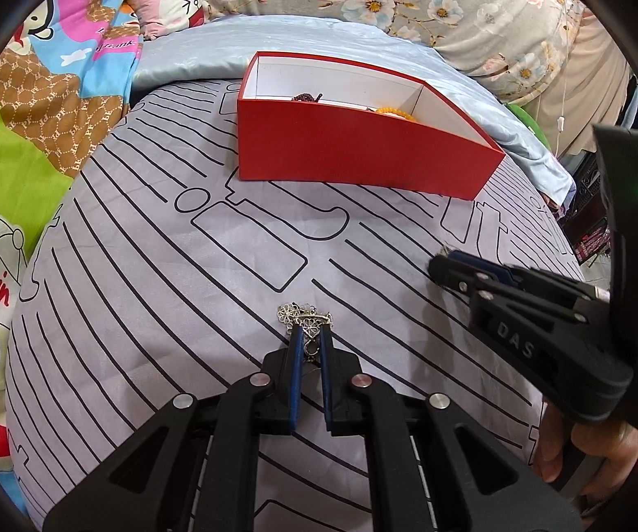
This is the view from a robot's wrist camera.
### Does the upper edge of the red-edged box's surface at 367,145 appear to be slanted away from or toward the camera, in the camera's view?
toward

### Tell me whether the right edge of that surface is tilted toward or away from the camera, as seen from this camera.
away

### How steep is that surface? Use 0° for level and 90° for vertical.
90 degrees

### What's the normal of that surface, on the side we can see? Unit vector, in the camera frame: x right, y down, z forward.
x=0.12, y=0.87, z=-0.47

